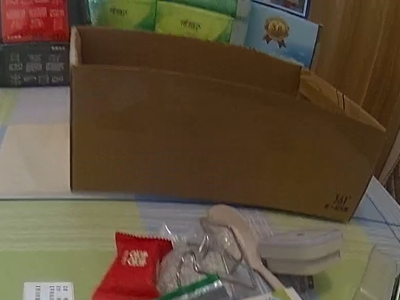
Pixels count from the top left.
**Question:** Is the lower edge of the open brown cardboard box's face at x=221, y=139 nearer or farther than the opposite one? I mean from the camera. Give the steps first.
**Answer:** Normal (right, down, forward): [0.24, 0.49, -0.84]
Result: farther

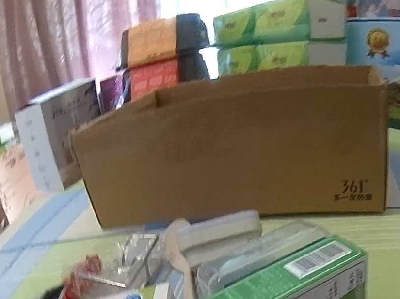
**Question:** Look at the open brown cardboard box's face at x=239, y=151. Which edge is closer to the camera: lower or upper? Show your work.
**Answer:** Normal (right, down, forward): [-0.34, 0.36, -0.87]
Result: upper

